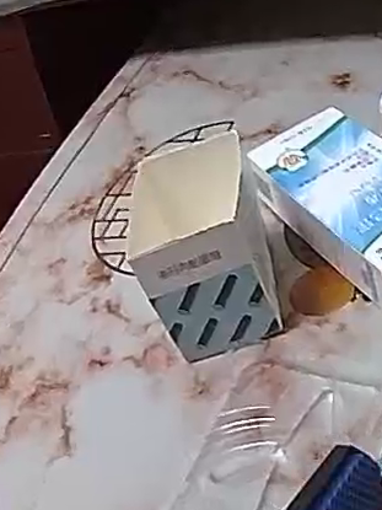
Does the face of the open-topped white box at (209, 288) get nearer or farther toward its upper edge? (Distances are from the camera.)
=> nearer
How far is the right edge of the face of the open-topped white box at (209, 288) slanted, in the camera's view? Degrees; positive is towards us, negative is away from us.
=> -4
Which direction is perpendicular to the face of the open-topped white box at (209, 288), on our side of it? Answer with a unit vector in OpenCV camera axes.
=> [0.02, 0.62, -0.78]
